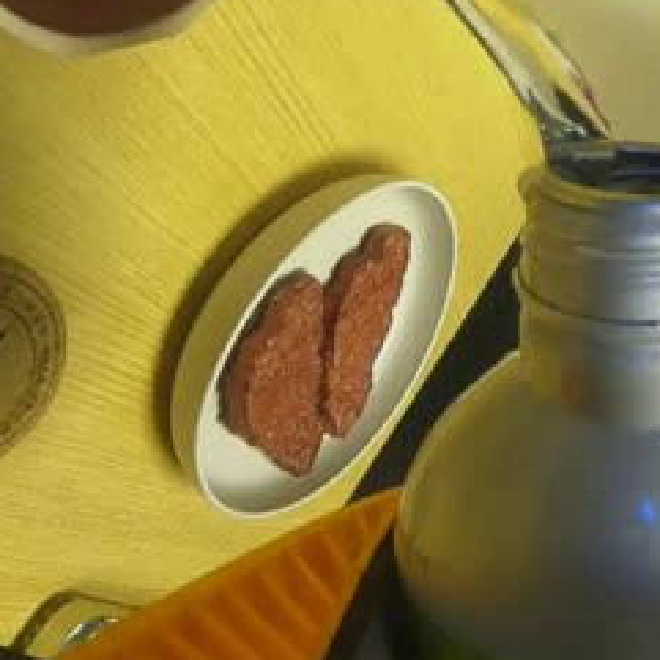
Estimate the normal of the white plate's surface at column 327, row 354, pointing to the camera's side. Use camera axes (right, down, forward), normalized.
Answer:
(0.79, 0.39, -0.47)
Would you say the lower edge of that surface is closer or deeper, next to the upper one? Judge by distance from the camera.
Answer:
Deeper
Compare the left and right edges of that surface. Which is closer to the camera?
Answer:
The left edge
